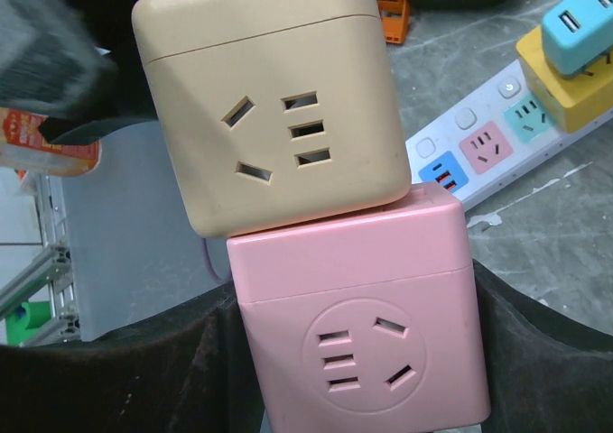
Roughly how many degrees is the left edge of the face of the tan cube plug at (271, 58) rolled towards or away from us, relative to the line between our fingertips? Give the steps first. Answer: Normal (right, down, forward): (-0.20, 0.16, -0.97)
Line between the fingertips: (0.98, 0.00, -0.21)
Result: towards by 1°
